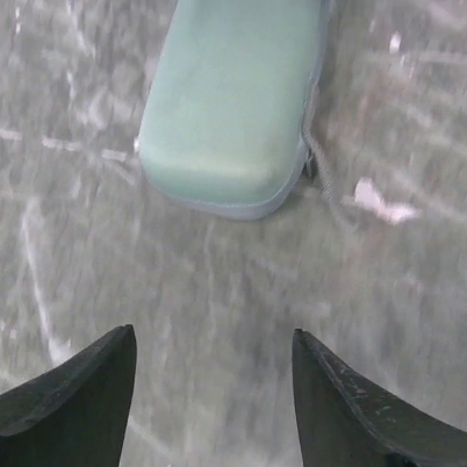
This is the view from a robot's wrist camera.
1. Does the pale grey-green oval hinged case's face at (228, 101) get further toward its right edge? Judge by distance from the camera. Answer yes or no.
No
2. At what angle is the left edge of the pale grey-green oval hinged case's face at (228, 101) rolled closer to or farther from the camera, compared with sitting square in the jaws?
Farther by 9°
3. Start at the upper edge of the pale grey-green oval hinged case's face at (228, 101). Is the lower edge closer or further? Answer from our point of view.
Closer
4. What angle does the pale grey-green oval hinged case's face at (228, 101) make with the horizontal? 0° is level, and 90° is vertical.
6°
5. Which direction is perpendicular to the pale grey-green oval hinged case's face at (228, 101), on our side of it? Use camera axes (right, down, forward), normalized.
[-0.15, -0.21, -0.97]
